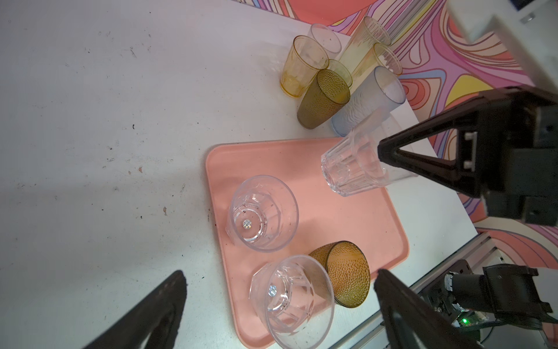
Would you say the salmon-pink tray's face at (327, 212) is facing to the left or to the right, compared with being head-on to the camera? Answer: right
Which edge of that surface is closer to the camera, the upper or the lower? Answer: lower
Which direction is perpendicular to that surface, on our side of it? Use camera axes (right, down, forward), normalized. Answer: [0.41, -0.38, -0.83]
